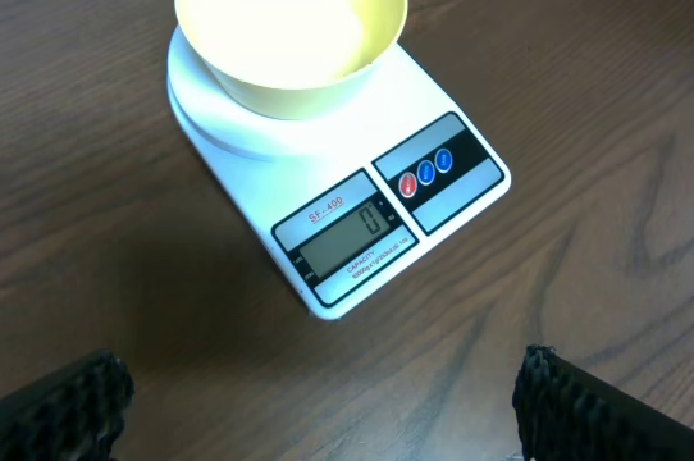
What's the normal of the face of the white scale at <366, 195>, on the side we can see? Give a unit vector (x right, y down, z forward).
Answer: x=0.15, y=-0.26, z=-0.95
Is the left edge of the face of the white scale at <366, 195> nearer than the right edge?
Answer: yep
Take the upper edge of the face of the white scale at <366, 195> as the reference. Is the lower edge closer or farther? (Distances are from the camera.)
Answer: closer
